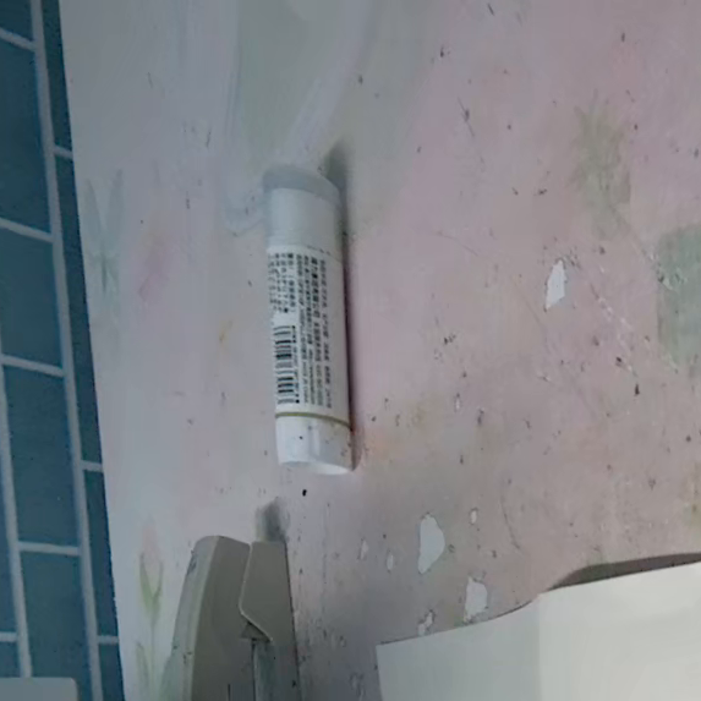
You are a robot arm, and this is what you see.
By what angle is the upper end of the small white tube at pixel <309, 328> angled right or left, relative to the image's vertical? Left by 2°
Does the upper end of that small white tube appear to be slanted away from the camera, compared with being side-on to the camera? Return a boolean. True
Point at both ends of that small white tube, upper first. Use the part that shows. <304, 168> and <313, 470>
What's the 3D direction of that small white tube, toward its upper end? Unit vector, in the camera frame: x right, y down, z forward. [0.07, -0.96, 0.28]
